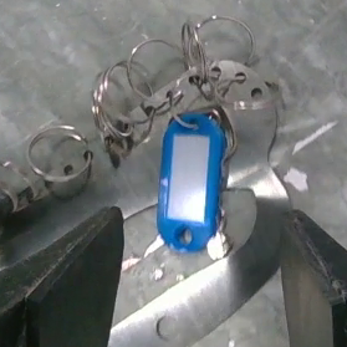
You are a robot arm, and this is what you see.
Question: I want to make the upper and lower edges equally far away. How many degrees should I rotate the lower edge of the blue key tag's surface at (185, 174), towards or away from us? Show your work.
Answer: Normal (right, down, forward): [-0.37, -0.11, -0.92]
Result: turn it away from us by 6 degrees

